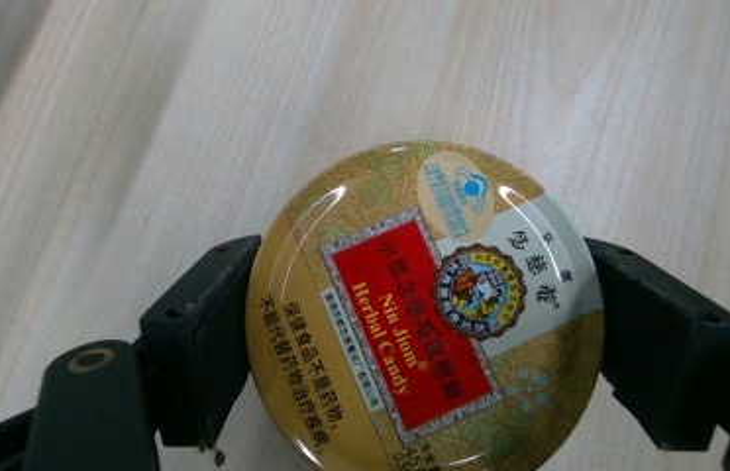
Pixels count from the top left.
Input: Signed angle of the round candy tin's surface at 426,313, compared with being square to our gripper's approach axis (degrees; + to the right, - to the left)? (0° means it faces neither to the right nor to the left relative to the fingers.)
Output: 0
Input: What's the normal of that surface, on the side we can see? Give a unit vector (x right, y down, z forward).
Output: [-0.03, -0.13, -0.99]
